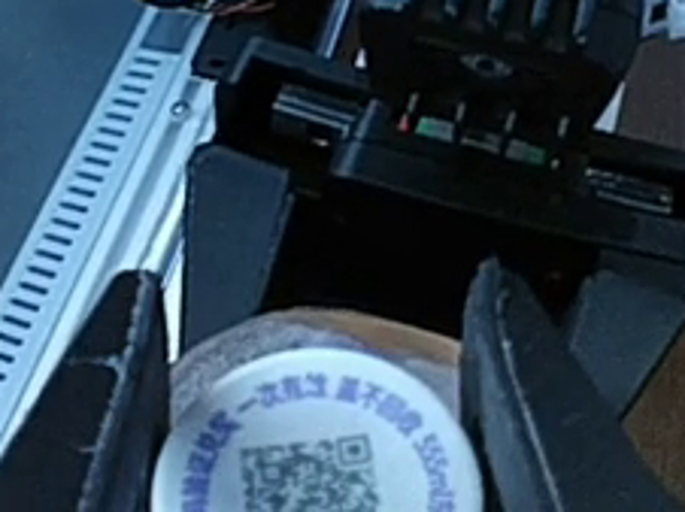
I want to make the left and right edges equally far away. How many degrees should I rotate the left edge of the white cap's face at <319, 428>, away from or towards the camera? Turn it towards the camera by 5 deg.
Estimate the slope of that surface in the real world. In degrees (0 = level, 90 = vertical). 22 deg.
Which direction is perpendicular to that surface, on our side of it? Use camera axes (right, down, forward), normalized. x=-0.06, y=-0.08, z=-0.99
